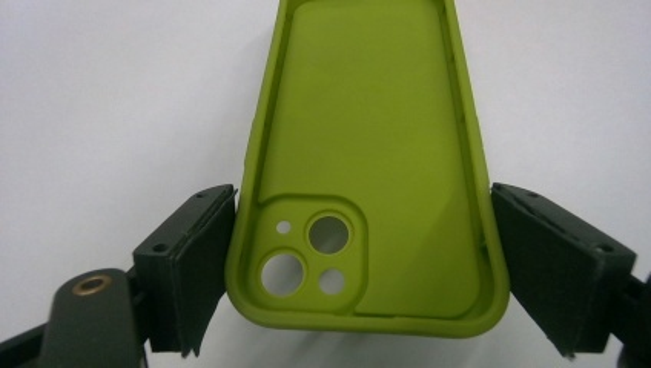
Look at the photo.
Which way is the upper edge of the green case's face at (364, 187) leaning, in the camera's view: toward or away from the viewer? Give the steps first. Normal (right, down, forward): [-0.05, -0.47, -0.88]
Result: Away.
